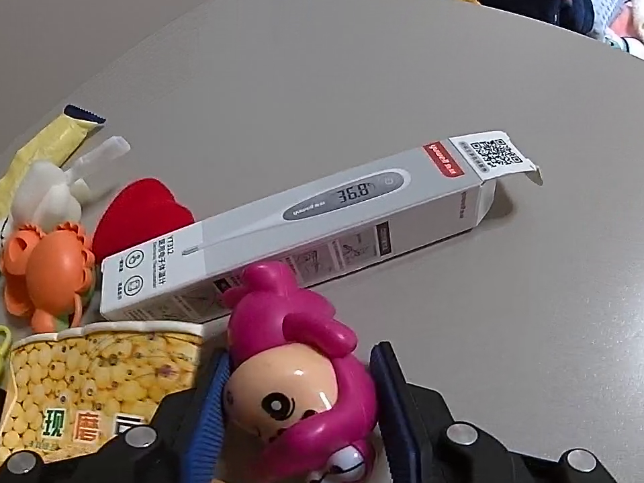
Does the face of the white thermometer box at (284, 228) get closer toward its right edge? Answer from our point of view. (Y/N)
Y
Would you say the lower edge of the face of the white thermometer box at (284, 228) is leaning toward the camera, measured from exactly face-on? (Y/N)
Y
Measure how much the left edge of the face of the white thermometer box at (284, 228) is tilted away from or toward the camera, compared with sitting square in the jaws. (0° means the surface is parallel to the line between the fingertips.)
13 degrees away
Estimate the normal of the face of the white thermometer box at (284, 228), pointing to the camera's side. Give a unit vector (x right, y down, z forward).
[-0.19, -0.58, -0.79]
